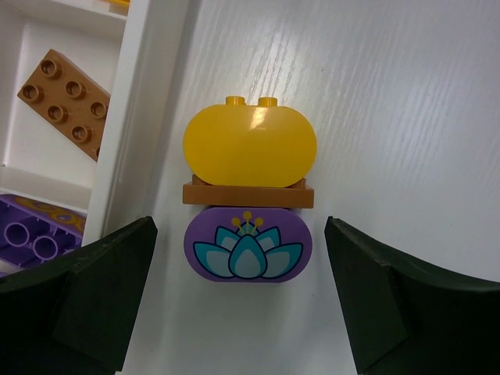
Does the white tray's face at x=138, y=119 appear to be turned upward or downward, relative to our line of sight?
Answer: down
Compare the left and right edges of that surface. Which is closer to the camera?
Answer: left
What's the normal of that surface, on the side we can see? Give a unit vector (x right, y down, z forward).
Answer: (0.97, 0.24, 0.08)
